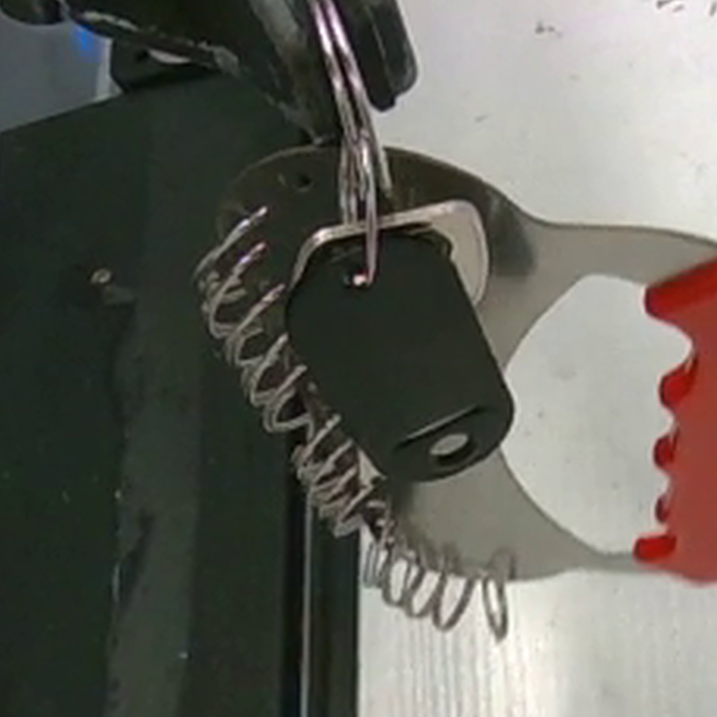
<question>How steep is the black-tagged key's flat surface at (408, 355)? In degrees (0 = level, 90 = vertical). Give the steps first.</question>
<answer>Normal (right, down, forward): (0.12, 0.60, -0.79)
Up: (-0.35, -0.51, -0.79)
Result: 74°</answer>
